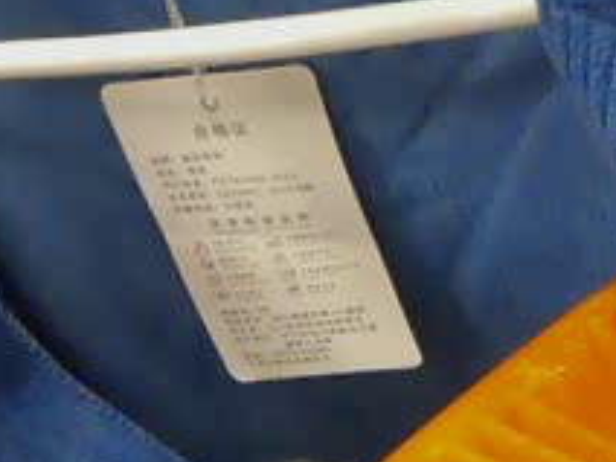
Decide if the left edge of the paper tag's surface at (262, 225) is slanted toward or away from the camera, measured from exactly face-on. away from the camera
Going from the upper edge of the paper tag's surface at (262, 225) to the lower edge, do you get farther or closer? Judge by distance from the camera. farther
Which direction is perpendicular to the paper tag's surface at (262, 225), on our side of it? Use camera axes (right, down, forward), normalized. [-0.16, 0.53, -0.83]
